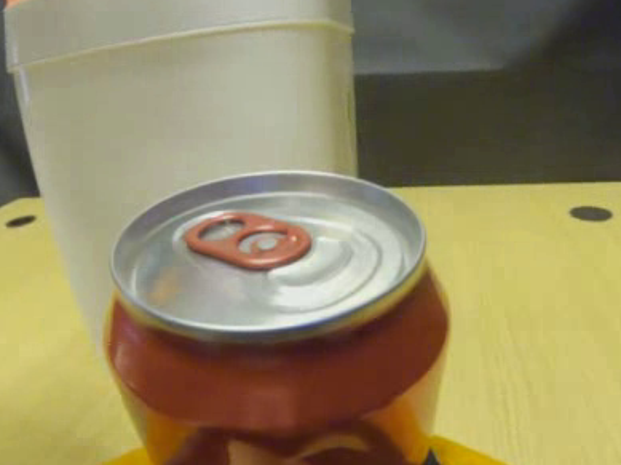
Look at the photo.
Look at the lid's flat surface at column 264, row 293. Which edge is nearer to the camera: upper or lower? Lower.
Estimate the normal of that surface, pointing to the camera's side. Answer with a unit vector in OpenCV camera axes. (-0.07, -0.78, -0.62)
